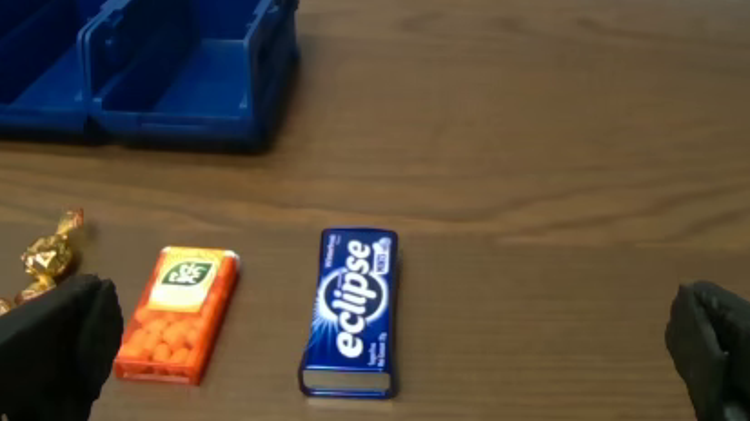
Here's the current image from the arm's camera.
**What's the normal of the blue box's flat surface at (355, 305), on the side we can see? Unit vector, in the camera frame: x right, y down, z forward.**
[-0.01, -0.69, -0.72]

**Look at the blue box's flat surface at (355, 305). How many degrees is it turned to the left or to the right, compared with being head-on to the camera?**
left by 2 degrees

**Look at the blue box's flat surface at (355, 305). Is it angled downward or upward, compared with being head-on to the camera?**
up

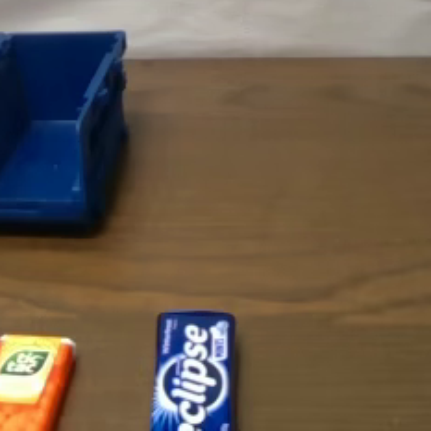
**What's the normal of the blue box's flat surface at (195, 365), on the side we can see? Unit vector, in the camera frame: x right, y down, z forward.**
[-0.02, -0.77, -0.63]

